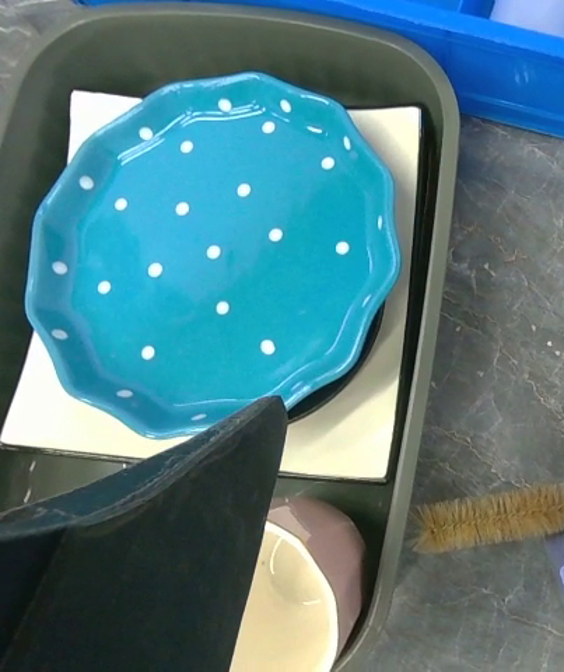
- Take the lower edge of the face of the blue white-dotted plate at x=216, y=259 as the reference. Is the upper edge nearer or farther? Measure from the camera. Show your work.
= Normal (right, down, forward): [-0.35, -0.22, -0.91]
Result: Farther.
